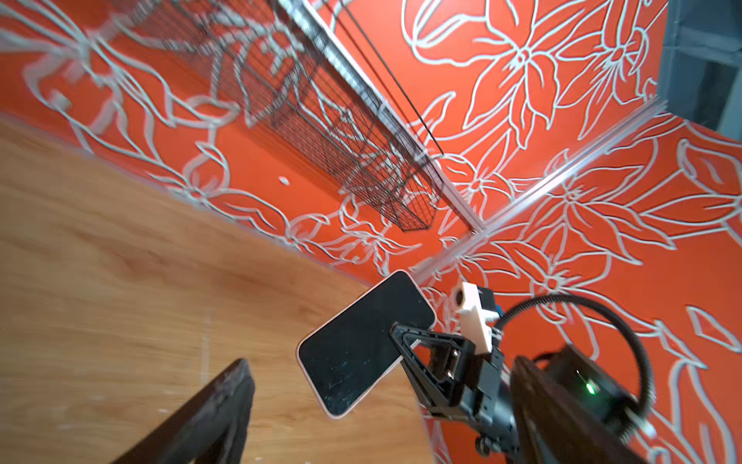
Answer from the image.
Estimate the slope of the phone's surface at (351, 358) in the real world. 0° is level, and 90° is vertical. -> 34 degrees.
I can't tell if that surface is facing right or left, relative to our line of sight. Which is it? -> Right.
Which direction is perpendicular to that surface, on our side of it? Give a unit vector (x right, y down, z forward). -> [0.35, -0.49, -0.80]
